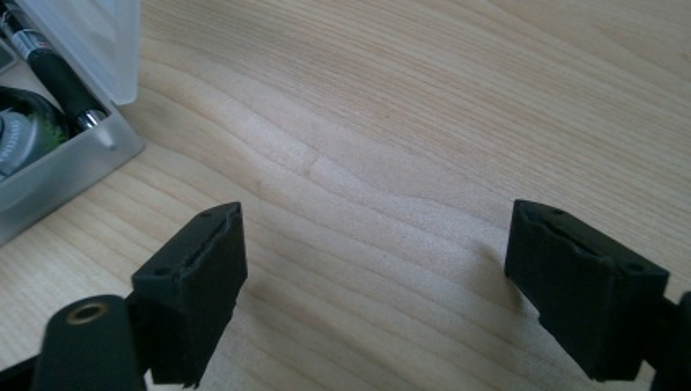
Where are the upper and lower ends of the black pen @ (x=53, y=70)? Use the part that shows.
(x=1, y=2) and (x=94, y=125)
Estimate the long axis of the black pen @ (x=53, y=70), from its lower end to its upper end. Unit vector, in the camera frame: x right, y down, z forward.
[-0.67, -0.67, 0.31]
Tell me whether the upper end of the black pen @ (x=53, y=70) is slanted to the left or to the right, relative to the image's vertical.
left
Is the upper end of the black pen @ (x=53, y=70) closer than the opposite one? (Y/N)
N
